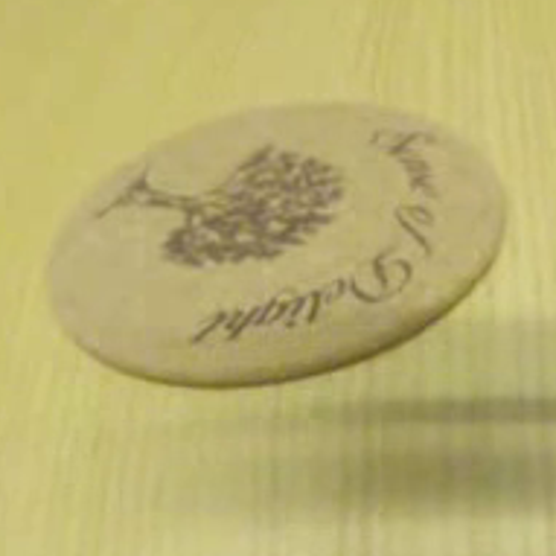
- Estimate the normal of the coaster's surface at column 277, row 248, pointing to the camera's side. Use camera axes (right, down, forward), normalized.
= [-0.16, -0.66, -0.73]
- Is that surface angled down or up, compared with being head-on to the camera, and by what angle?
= 44 degrees up.
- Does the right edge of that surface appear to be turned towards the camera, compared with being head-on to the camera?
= Yes.
